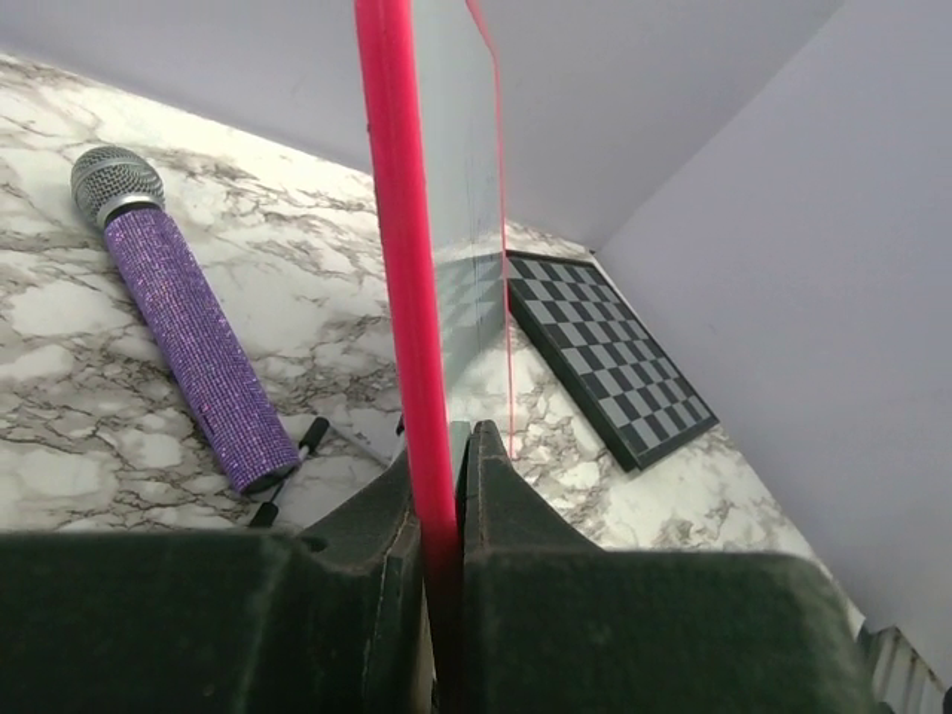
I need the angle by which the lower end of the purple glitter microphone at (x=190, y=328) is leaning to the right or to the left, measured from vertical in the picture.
28° to the right
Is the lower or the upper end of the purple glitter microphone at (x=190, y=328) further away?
The upper end
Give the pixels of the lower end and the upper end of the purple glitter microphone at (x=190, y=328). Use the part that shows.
(x=273, y=485) and (x=96, y=148)
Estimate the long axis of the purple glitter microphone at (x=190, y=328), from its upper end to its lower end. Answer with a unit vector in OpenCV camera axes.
(0.53, 0.82, -0.21)
